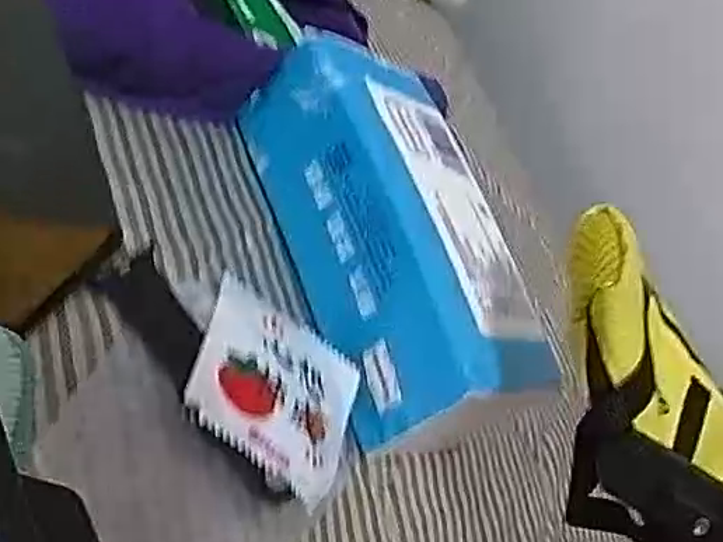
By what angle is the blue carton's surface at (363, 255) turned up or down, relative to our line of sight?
up by 4 degrees
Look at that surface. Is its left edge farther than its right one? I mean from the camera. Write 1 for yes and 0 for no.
1
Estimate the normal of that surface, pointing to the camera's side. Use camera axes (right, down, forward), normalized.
(-0.64, -0.05, -0.77)
